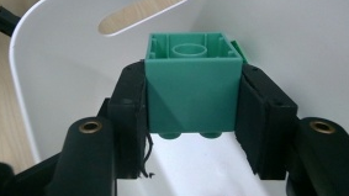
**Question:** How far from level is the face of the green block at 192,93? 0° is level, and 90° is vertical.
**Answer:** 45°.

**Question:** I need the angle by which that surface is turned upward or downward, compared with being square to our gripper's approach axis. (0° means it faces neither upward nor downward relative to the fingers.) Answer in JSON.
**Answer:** {"direction": "none", "degrees": 0}

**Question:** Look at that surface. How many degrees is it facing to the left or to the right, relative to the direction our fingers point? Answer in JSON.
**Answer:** {"direction": "none", "degrees": 0}

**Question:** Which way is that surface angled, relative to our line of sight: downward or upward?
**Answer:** Down.

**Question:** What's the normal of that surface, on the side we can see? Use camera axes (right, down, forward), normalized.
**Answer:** [0.03, 0.43, -0.90]

